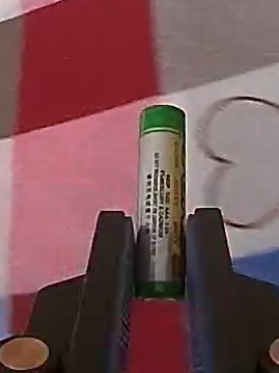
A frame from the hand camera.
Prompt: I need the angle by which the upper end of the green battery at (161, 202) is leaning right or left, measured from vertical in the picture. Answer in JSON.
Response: {"direction": "right", "degrees": 2}

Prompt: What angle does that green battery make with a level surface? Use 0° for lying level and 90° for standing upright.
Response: 6°

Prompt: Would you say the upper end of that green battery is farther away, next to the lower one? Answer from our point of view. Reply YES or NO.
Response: YES

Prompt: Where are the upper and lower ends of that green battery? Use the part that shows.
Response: (164, 104) and (157, 300)

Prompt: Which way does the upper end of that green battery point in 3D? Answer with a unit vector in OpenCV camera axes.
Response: [0.05, -0.85, 0.53]

